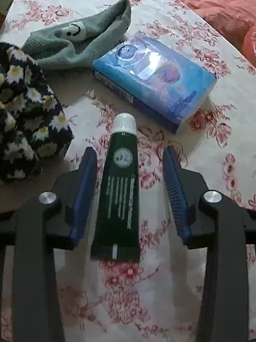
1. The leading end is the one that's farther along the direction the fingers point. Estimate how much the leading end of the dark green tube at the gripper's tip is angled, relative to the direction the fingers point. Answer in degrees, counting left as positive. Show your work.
Ends: upper (x=124, y=113); lower (x=115, y=261)
Axis, lower to upper (right, down, forward): (0.04, -0.90, 0.43)
Fingers: (0.00, -0.55, 0.84)
Result: -2
